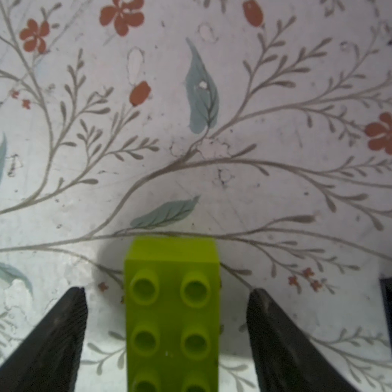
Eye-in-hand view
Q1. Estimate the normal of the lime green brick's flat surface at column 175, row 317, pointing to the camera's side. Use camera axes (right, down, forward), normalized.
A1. (0.06, 0.23, -0.97)

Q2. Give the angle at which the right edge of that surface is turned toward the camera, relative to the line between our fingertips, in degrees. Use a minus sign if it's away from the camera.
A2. 3

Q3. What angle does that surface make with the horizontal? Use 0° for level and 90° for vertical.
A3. 3°

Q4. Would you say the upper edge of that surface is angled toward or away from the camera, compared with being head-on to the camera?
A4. Toward

